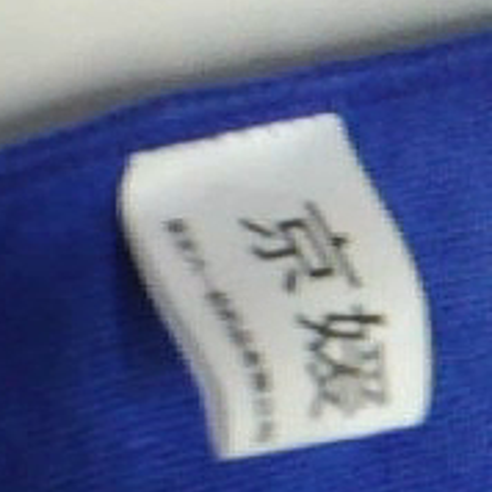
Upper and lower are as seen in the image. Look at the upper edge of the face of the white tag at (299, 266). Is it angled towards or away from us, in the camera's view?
away
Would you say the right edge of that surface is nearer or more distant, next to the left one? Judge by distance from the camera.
more distant
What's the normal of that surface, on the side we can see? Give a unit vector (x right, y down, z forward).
(0.42, -0.54, -0.73)
